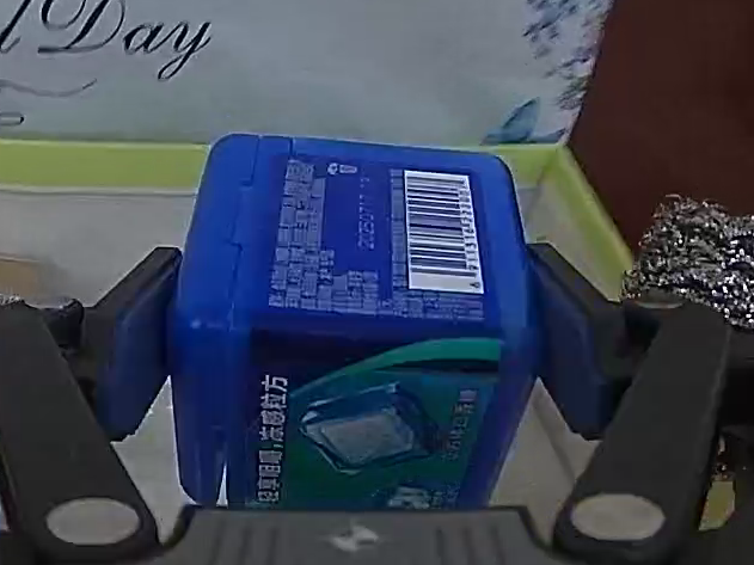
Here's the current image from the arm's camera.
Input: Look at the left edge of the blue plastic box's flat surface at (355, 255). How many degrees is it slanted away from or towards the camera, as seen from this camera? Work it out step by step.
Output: Normal (right, down, forward): (0.08, -0.73, -0.68)
Result: Towards the camera by 6 degrees.
